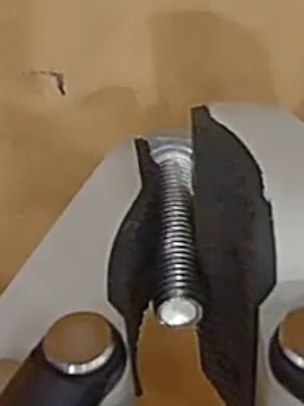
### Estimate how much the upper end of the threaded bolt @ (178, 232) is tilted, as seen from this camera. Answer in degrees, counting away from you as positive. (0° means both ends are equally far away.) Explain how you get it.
Ends: upper (173, 138); lower (183, 328)
Axis, lower to upper (right, down, forward): [-0.05, -1.00, 0.06]
Result: 1

